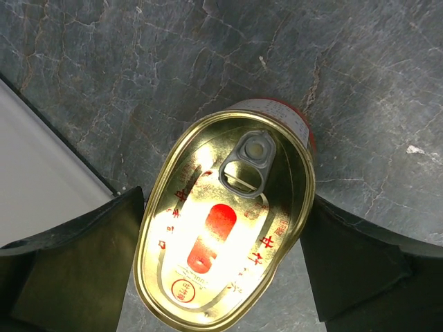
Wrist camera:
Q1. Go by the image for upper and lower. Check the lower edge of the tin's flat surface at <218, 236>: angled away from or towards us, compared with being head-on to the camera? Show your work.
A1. Normal (right, down, forward): x=-0.29, y=0.40, z=-0.87
Result: Away from us.

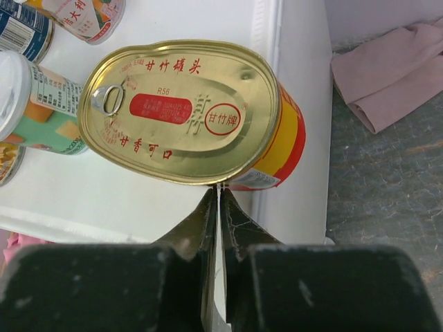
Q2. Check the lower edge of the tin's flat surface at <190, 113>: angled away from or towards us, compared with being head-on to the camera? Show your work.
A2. Normal (right, down, forward): x=-0.46, y=-0.24, z=-0.86
Result: Towards us.

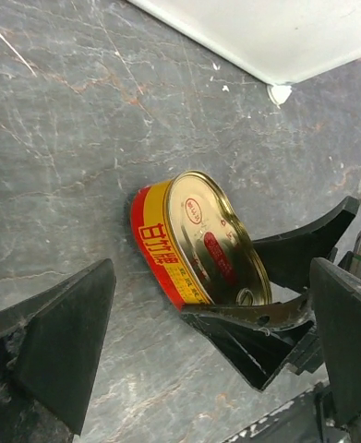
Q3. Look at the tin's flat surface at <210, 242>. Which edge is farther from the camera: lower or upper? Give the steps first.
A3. Normal (right, down, forward): x=0.69, y=-0.18, z=-0.70
Result: The upper edge.

